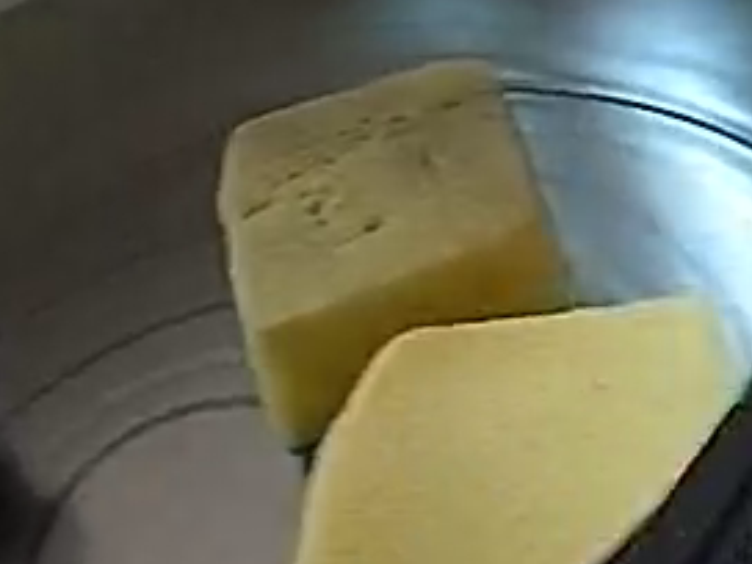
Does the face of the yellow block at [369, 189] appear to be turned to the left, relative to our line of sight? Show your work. Normal (right, down, forward): (-0.35, -0.76, -0.55)
Result: yes
